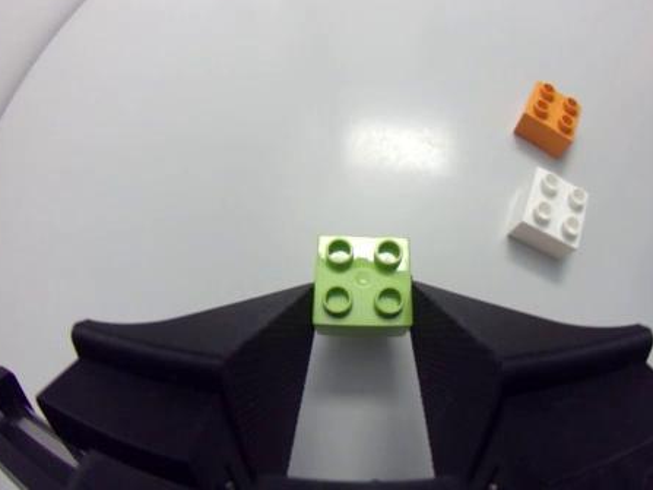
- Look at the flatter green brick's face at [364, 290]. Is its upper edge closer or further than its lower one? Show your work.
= Normal (right, down, forward): [-0.07, -0.40, -0.91]
Result: Further
